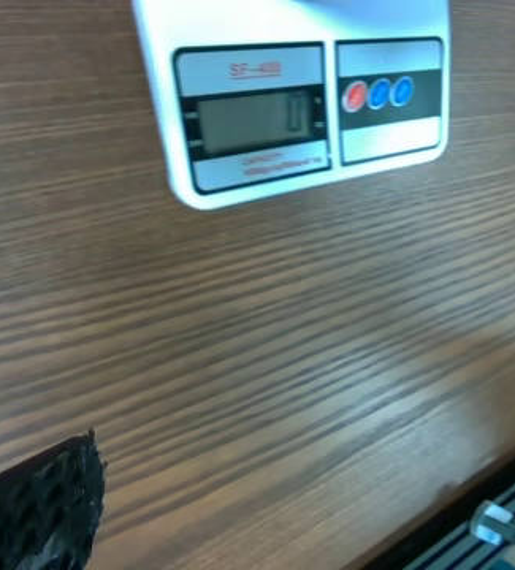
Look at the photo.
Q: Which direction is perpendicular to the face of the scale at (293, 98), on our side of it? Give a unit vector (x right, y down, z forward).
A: [0.45, 0.30, -0.84]
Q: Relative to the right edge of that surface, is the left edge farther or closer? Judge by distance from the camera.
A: Closer.
